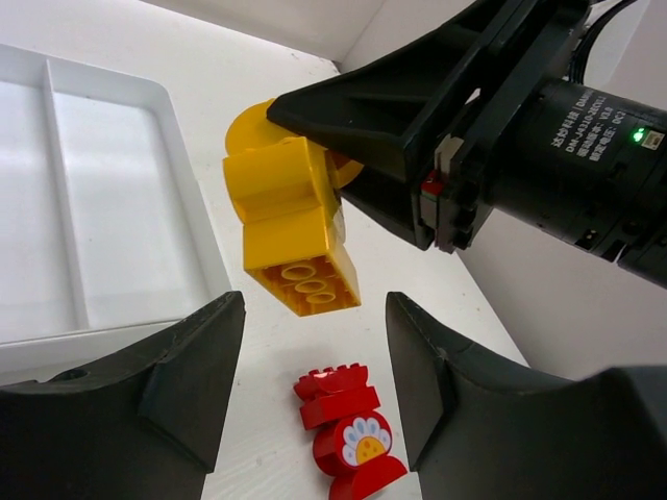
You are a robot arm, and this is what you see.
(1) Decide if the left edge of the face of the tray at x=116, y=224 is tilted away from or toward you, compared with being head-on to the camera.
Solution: toward
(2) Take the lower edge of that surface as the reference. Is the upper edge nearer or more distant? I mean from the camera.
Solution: more distant
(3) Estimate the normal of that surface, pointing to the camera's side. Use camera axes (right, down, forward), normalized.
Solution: [0.55, -0.54, -0.64]
